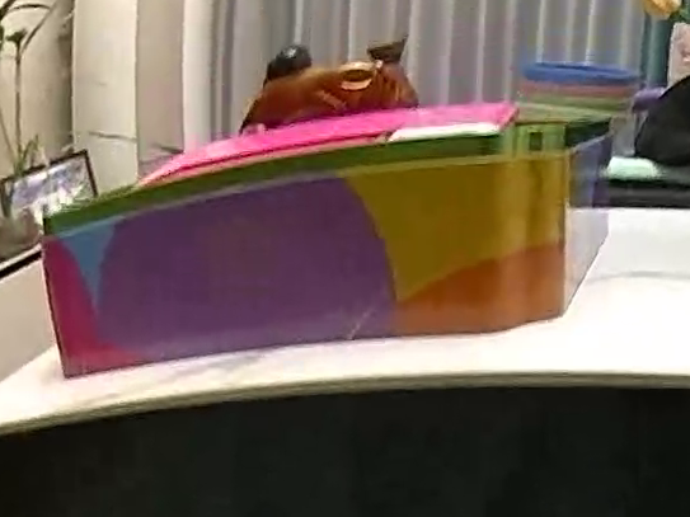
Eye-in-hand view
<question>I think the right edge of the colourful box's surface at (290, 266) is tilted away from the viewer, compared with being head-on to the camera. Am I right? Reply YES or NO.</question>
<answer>NO</answer>
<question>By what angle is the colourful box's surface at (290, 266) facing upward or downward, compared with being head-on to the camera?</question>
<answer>14 degrees down</answer>
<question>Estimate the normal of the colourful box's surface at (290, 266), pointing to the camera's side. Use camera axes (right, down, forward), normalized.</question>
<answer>x=-0.37, y=0.21, z=-0.90</answer>
